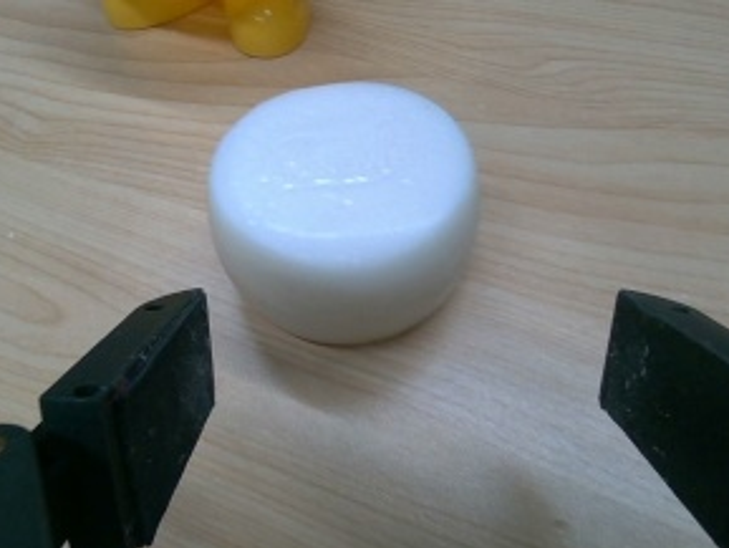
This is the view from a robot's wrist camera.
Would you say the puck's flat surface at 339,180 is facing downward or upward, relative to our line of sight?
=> Up.
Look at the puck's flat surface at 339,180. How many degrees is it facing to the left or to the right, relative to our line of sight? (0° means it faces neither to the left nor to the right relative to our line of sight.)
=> Left by 5°.
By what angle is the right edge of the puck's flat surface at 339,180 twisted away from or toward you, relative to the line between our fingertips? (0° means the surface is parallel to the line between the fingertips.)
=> Toward by 2°.
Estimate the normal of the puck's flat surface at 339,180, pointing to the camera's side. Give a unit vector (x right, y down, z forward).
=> [-0.02, -0.57, -0.82]
